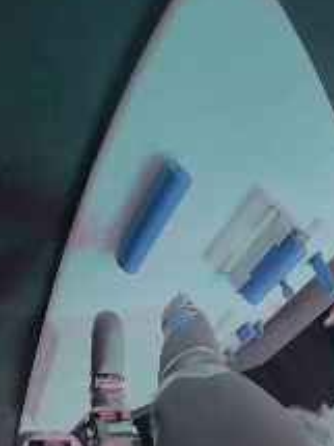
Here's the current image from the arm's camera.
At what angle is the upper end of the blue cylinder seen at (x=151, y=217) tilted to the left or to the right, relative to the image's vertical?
Right by 30 degrees.
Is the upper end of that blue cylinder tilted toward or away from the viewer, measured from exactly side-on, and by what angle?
Toward by 23 degrees.
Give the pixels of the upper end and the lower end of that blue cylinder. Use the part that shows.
(x=180, y=167) and (x=123, y=267)
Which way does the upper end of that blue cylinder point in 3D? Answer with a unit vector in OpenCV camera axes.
[0.56, -0.74, -0.37]
